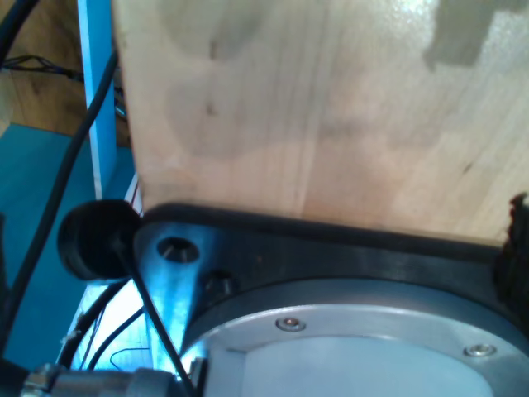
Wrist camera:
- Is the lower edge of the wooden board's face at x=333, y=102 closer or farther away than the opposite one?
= Farther away
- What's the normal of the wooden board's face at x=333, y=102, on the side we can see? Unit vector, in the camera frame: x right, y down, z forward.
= x=-0.09, y=0.72, z=-0.68
